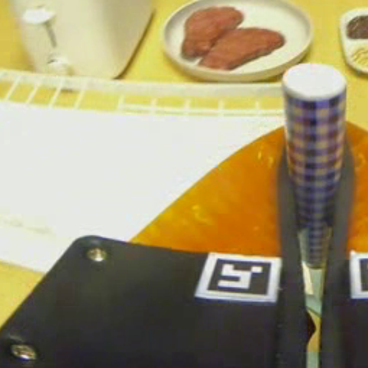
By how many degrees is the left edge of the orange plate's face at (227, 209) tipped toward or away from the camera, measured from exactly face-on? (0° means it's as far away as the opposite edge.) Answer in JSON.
{"direction": "away", "degrees": 6}
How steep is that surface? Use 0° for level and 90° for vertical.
18 deg.
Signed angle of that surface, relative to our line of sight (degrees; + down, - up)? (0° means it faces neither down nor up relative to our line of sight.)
-48
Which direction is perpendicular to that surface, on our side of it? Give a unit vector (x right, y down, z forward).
[-0.09, -0.78, -0.62]
